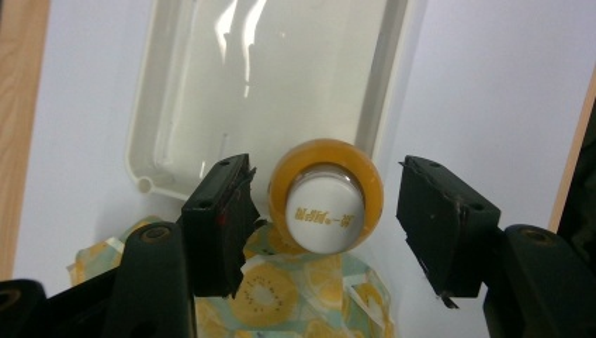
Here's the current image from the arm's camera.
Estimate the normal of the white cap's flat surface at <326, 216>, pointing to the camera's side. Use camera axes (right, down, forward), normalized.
(-0.04, 0.14, -0.99)
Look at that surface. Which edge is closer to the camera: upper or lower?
the upper edge
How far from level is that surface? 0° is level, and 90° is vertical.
5°
